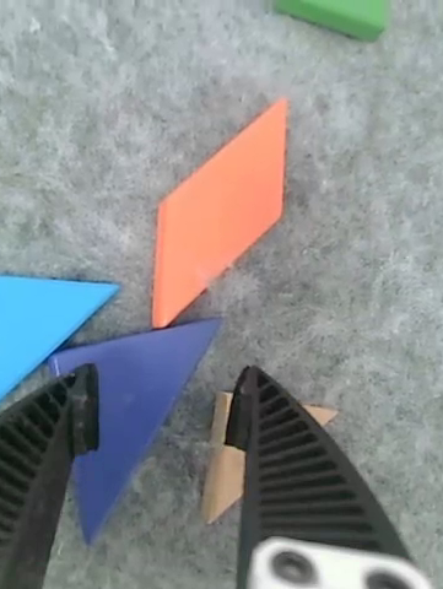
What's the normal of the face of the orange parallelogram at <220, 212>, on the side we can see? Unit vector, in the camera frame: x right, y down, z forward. [0.38, -0.05, -0.92]
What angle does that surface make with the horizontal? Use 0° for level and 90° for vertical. 2 degrees
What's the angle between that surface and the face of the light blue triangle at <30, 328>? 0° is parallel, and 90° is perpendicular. 2 degrees
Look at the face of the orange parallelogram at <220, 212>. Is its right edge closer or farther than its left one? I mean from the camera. farther
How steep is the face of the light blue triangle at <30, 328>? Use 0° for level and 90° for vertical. 2 degrees
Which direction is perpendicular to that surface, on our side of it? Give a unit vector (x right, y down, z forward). [0.40, -0.03, -0.92]
